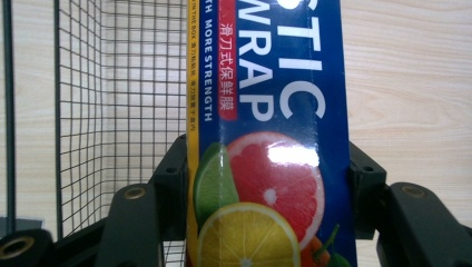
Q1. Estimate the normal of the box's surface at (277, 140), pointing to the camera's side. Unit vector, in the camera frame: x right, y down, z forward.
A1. [0.11, -0.12, -0.99]

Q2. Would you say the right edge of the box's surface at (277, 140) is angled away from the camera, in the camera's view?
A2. yes

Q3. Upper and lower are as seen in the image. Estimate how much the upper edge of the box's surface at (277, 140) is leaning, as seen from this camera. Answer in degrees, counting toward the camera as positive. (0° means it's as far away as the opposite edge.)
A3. -6

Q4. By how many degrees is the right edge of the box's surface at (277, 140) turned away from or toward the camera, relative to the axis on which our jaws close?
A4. away from the camera by 7 degrees

